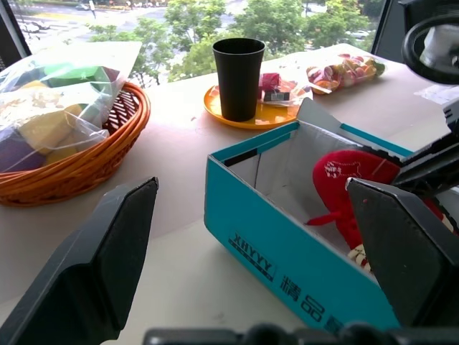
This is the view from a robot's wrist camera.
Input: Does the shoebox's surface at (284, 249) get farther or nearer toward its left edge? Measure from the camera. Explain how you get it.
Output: Normal (right, down, forward): x=-0.72, y=0.34, z=-0.60
Result: Farther
